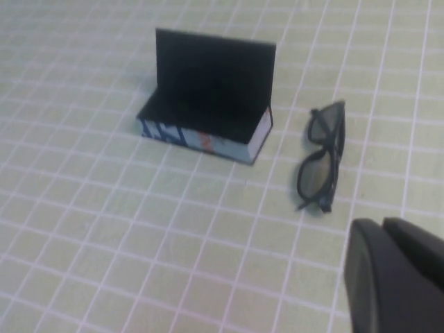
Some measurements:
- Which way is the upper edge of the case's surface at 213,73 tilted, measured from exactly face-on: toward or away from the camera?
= toward
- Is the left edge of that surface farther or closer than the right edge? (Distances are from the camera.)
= farther
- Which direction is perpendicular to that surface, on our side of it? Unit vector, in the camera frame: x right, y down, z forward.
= x=-0.46, y=0.36, z=-0.81
